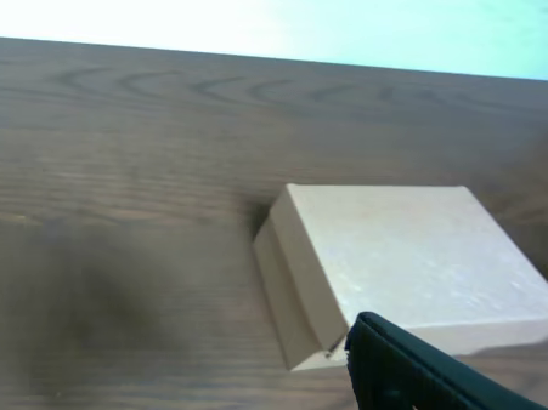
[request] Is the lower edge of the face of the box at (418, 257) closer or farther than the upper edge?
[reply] Closer
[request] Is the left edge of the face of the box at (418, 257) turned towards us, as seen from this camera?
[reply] Yep
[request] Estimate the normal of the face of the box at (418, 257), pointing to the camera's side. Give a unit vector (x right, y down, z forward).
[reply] [0.34, -0.62, -0.70]
